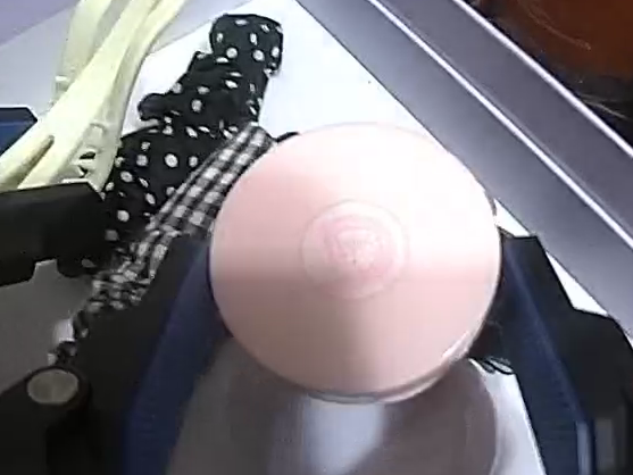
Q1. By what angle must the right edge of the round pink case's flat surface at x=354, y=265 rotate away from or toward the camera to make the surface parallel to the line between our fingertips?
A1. Turn it 6° away from the camera.

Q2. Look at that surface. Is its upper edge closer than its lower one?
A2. Nope.

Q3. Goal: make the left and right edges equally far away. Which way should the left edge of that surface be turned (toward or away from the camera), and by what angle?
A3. Turn it 6° toward the camera.

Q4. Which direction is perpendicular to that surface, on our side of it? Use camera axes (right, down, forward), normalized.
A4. [-0.15, -0.34, -0.93]

